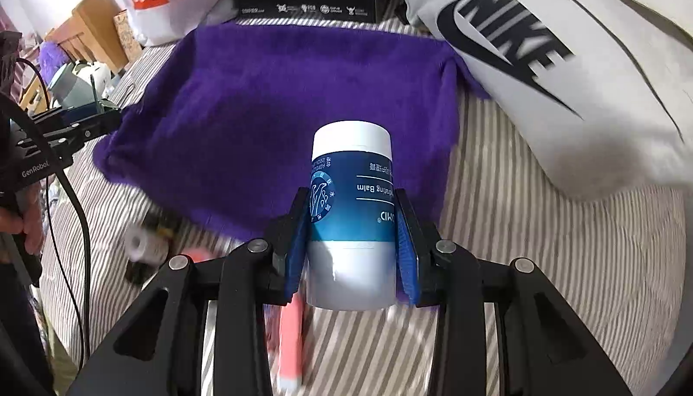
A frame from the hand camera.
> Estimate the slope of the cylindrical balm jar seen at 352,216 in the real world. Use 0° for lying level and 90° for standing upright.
4°
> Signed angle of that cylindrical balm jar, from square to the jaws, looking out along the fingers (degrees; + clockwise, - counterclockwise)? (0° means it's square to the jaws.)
0
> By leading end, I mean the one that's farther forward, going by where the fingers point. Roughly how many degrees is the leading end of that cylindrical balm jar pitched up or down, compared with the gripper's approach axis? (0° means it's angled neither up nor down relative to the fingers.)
up by 47°
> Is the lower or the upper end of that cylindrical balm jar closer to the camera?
lower
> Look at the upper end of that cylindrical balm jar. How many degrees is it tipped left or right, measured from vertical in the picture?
0°
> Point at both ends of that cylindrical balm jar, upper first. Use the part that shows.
352,120 and 352,310
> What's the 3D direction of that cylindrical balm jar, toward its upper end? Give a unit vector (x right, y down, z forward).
x=0.01, y=-0.97, z=0.23
